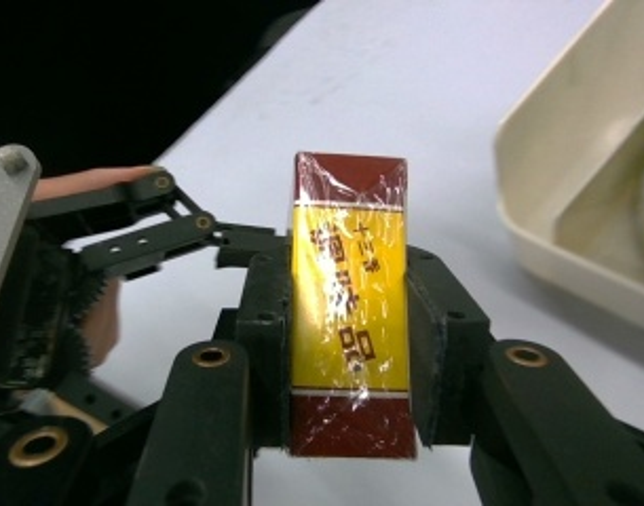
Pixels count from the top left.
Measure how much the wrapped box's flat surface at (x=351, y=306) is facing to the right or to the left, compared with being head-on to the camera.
6° right.

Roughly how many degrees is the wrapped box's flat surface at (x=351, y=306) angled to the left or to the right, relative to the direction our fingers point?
0°.

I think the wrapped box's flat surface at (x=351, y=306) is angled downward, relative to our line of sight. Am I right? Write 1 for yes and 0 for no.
0

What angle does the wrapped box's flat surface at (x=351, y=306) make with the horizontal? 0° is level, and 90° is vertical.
31°.

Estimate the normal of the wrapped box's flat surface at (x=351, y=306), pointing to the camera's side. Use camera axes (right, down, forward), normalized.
[0.05, -0.26, -0.96]

